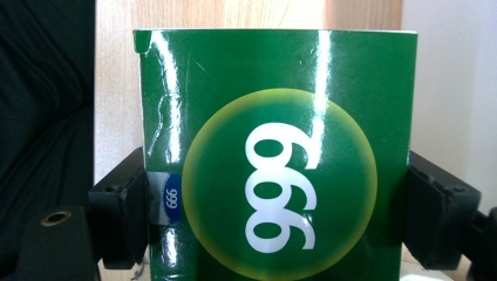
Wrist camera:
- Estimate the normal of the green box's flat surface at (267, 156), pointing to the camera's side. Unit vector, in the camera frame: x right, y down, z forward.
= x=0.01, y=0.15, z=-0.99
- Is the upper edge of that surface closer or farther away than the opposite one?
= closer
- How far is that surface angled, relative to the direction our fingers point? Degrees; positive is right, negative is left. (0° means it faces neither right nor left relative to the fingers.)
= 0
